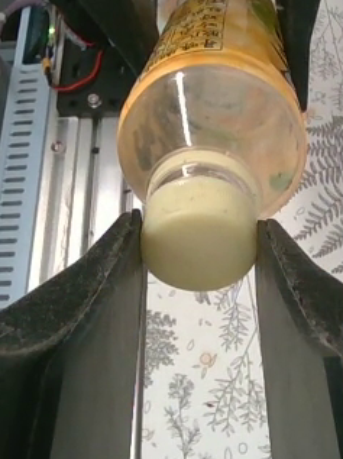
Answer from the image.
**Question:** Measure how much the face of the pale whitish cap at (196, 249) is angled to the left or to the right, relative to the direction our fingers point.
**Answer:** right by 3°

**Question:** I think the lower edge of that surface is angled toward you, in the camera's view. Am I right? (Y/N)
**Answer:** N

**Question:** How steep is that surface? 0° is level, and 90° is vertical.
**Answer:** 55°

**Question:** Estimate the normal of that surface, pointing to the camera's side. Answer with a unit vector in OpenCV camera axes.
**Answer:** [-0.02, 0.59, -0.81]

